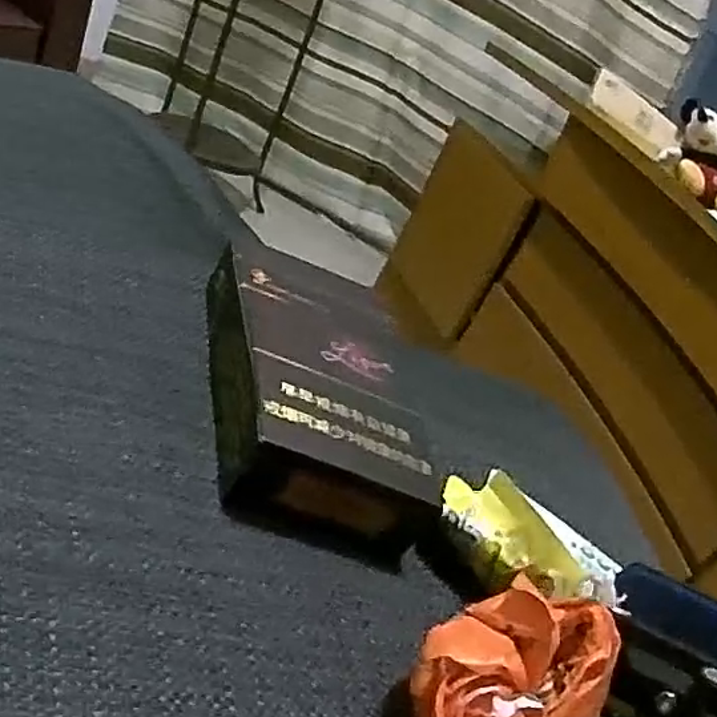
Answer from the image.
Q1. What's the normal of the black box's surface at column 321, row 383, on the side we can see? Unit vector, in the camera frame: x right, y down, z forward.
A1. x=0.51, y=-0.72, z=-0.48

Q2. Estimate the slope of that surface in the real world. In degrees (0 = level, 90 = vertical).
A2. 4°

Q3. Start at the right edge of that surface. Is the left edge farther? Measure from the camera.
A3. nope

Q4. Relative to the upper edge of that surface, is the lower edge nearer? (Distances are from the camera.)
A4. yep

